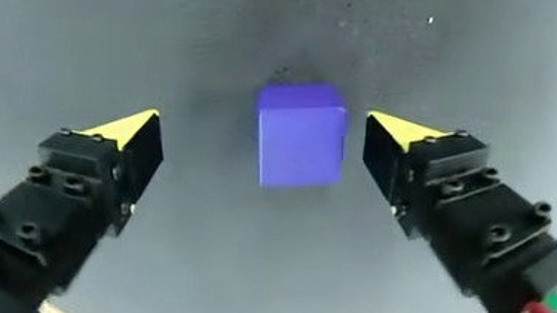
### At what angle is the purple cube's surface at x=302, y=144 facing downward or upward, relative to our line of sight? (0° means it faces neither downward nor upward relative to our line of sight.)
Downward by 29 degrees

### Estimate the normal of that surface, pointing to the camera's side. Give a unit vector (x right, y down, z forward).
[0.03, 0.51, -0.86]

